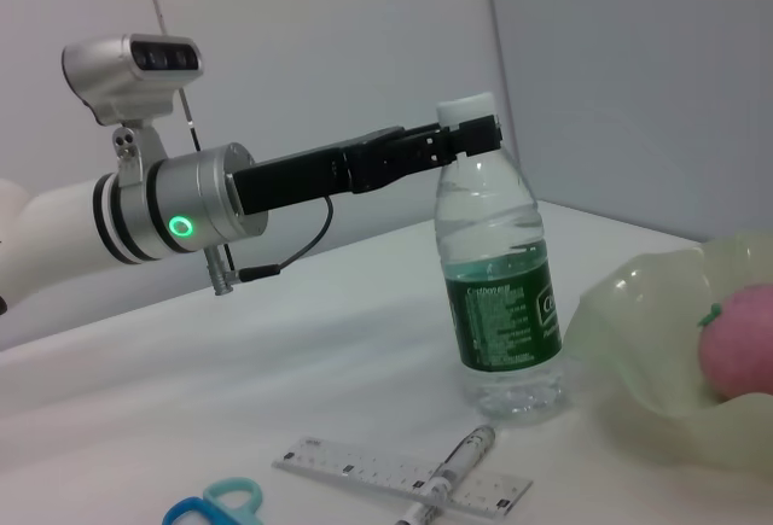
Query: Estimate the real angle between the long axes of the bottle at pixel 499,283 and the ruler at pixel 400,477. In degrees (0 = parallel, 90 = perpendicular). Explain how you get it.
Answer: Ends: upper 480,150; lower 518,420
Axis, lower to upper (right, down, forward): x=-0.16, y=-0.97, z=-0.18
Other ends: right 528,505; left 276,450
Other axis, left to right: x=0.78, y=-0.01, z=-0.62
Result: 90°.
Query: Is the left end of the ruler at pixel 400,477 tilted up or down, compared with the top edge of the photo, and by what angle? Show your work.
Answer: Ends: left 276,450; right 528,505
Result: 12° up.
